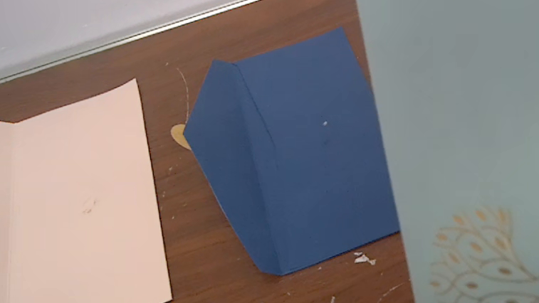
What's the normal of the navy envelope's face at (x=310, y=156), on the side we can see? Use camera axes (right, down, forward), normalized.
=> x=-0.27, y=-0.61, z=-0.74
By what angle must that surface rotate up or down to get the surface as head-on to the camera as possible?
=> Turn it down by 38°
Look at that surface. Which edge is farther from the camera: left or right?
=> The left edge
